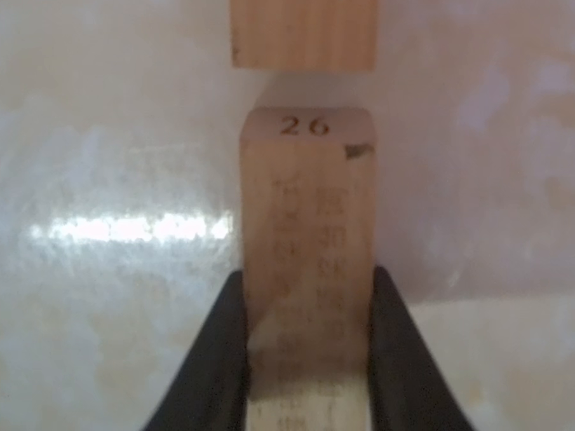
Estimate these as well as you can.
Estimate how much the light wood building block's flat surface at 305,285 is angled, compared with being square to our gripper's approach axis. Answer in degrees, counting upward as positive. 15
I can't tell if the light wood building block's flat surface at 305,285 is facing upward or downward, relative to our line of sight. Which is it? Down
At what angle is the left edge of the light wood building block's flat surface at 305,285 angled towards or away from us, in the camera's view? 2 degrees away
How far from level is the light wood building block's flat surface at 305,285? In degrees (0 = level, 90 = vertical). 3 degrees
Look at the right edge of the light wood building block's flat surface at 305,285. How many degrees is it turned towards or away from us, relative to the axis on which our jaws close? 1 degree towards
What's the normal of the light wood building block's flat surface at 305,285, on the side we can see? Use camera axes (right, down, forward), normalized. (-0.06, 0.52, -0.85)
